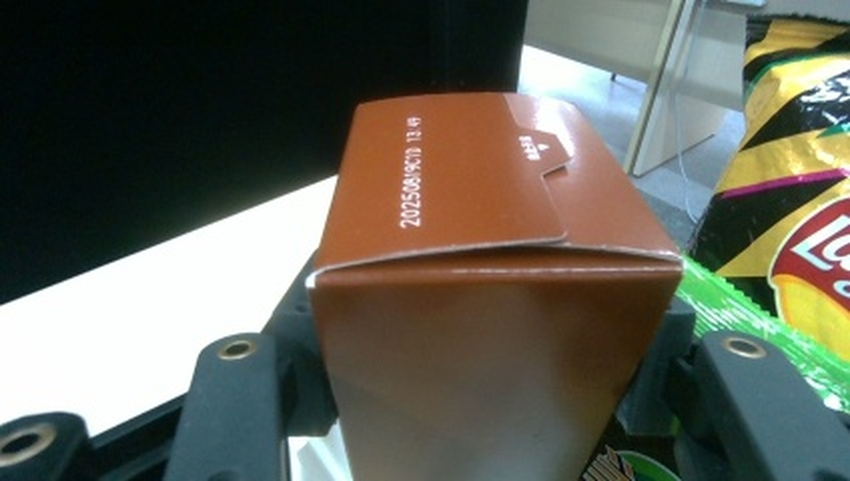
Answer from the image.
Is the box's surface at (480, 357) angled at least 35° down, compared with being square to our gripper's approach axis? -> No
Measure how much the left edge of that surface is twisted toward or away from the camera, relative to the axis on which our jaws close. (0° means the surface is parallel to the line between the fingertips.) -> Toward by 1°
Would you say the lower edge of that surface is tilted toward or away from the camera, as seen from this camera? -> Away
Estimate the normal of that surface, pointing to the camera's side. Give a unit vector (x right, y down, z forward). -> [0.02, 0.60, -0.80]
